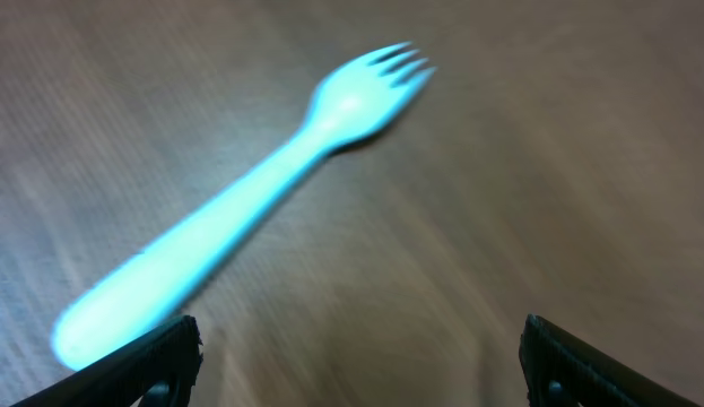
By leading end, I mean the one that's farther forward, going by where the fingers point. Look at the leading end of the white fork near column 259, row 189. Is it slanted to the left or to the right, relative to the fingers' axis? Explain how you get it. Ends: right column 418, row 46; left column 65, row 364
Axis, left to right (right, down, forward): [0.69, -0.69, 0.23]
Fingers: [0.03, -0.44, 0.90]
Result: Right.
